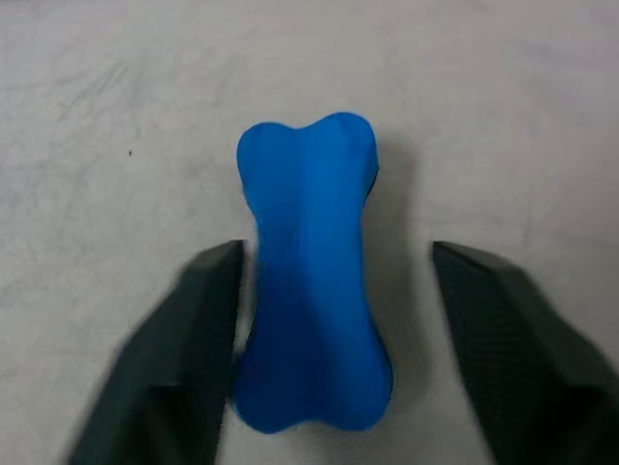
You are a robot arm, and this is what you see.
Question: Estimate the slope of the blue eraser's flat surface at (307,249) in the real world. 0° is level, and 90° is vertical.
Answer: 7 degrees.

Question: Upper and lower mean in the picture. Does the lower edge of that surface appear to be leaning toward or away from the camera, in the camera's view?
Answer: Toward.

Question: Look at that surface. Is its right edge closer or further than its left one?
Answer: Closer.

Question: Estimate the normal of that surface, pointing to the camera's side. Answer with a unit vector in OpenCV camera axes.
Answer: x=-0.16, y=-0.32, z=-0.93

